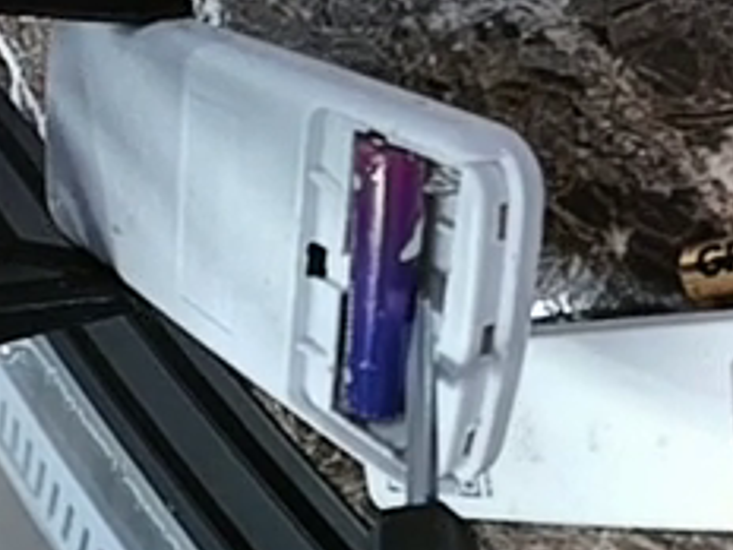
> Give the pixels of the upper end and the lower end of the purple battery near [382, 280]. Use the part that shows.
[397, 139] and [368, 422]
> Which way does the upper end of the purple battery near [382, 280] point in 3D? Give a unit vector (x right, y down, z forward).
[0.09, -0.94, -0.32]
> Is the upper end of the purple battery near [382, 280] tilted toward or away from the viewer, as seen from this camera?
Toward.
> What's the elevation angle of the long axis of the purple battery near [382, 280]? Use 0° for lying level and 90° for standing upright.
4°.
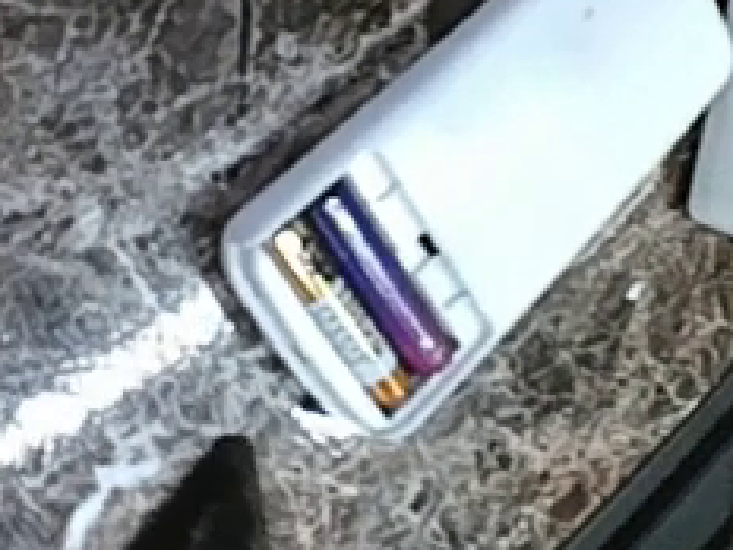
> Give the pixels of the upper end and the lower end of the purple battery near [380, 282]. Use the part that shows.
[323, 194] and [439, 370]
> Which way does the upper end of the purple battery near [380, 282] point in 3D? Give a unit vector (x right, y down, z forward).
[-0.50, -0.77, -0.40]
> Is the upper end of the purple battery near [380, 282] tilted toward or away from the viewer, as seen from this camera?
Toward.
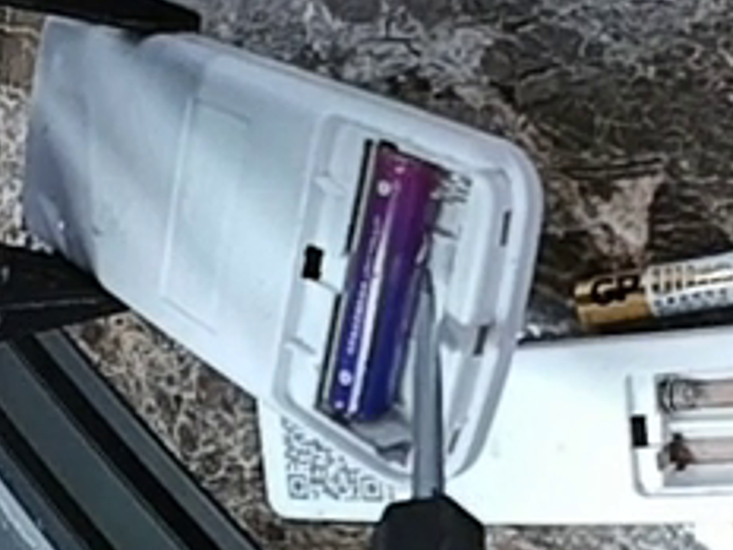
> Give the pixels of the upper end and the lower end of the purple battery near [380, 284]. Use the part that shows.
[410, 148] and [350, 421]
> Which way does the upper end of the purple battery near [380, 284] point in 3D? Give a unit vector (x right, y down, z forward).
[0.20, -0.93, -0.29]
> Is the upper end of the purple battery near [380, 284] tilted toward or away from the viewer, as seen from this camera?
Toward.
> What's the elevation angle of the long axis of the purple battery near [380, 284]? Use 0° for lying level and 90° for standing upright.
7°.
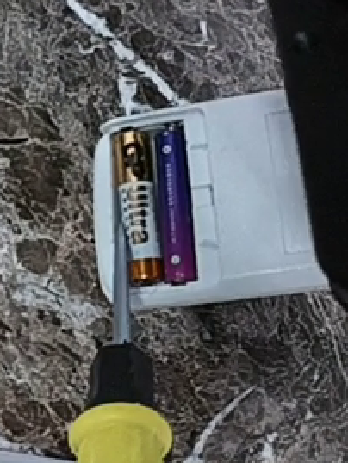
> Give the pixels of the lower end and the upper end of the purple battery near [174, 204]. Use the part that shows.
[180, 284] and [168, 124]
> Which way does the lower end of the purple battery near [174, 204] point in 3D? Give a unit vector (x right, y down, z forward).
[0.07, 0.98, -0.19]
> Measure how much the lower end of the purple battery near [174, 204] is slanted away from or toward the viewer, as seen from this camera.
Toward by 14°.
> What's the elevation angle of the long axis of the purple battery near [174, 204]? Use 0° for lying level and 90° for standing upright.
10°.
